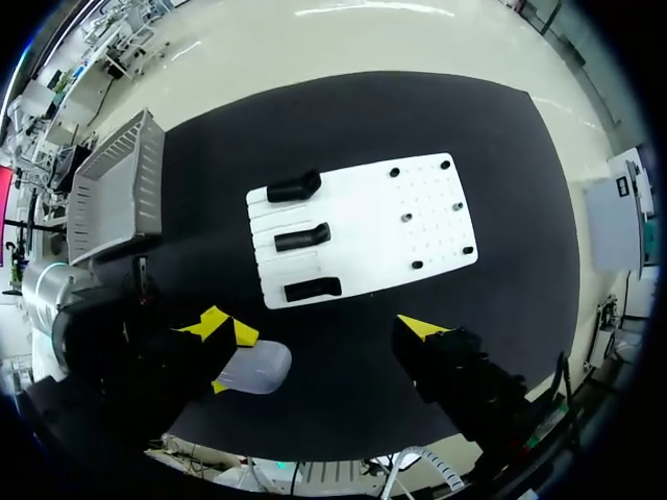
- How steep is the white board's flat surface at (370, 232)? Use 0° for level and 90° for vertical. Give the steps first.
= Normal (right, down, forward): [-0.03, -0.04, -1.00]
Up: [-0.03, -0.04, -1.00]
Result: 0°
